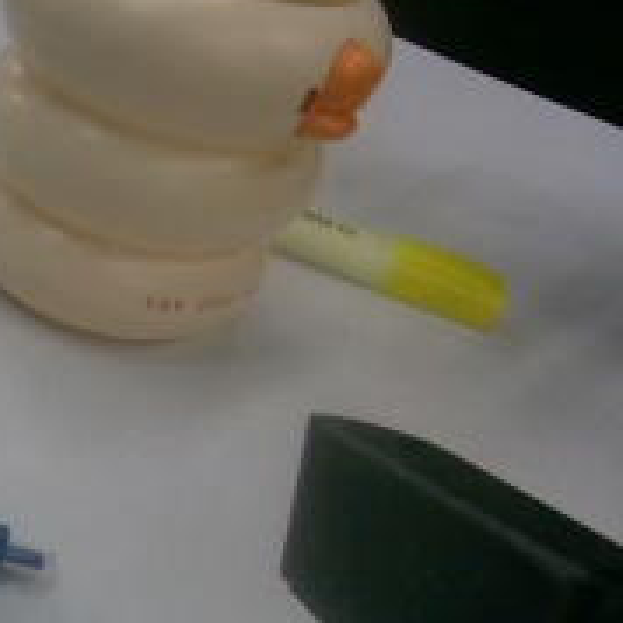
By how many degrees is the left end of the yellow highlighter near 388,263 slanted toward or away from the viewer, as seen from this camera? 16 degrees toward
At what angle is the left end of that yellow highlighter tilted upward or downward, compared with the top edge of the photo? 19 degrees up
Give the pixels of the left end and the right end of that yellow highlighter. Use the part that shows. 283,226 and 507,305
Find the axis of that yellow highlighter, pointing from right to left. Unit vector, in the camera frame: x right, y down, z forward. (-0.89, -0.40, -0.22)
